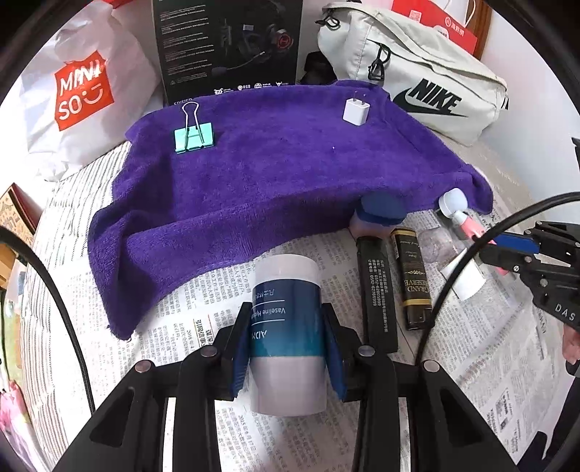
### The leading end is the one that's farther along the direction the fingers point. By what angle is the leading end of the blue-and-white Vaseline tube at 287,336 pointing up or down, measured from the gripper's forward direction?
up by 46°

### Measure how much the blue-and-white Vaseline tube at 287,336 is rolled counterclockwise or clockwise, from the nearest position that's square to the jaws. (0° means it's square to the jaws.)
counterclockwise by 3°

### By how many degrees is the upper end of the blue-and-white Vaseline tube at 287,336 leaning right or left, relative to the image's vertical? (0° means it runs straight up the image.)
left by 2°

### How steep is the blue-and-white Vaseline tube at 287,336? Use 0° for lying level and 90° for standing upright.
1°

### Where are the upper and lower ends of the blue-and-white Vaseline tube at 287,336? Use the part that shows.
284,254 and 290,416

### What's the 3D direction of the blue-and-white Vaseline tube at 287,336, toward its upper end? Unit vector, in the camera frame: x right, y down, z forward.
(-0.05, -0.84, 0.54)

